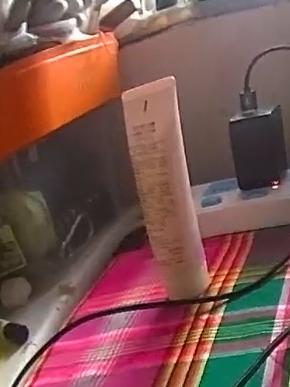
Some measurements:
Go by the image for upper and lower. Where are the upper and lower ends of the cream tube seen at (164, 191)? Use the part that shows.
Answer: (147, 82) and (190, 299)
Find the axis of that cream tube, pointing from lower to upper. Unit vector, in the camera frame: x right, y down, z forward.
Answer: (-0.28, -0.95, -0.17)
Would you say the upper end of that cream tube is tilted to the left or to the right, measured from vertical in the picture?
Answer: To the left
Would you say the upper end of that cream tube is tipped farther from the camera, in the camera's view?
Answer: No
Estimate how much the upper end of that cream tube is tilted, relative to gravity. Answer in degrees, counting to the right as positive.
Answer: 2
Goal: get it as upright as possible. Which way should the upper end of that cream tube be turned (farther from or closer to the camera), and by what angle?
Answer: Turn it 5 deg closer to the camera
